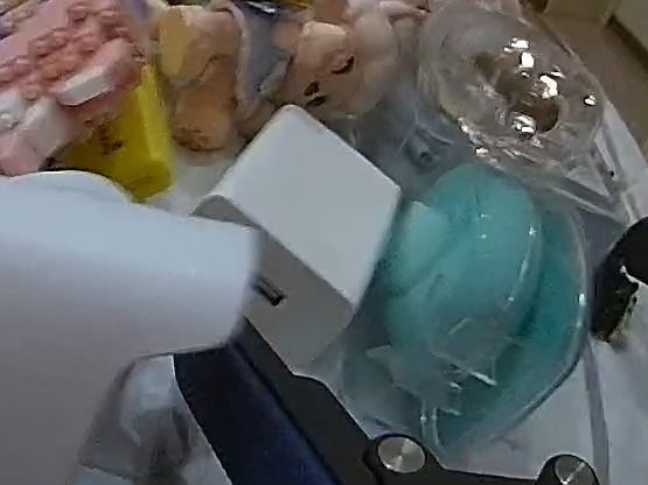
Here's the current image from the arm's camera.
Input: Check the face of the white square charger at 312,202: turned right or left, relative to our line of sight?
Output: right
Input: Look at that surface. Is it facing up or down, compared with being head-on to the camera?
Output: up
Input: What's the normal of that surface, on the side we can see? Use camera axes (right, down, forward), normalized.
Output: (0.55, -0.60, -0.58)
